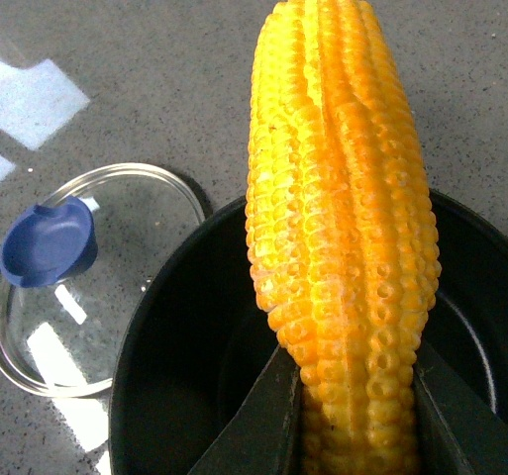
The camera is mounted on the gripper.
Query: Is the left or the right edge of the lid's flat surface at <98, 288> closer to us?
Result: Right.
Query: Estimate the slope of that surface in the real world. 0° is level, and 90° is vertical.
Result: 1 degree.
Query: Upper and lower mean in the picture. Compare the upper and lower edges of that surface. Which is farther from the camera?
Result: Upper.
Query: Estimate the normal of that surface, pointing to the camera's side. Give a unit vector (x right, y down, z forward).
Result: (-0.30, -0.41, -0.86)
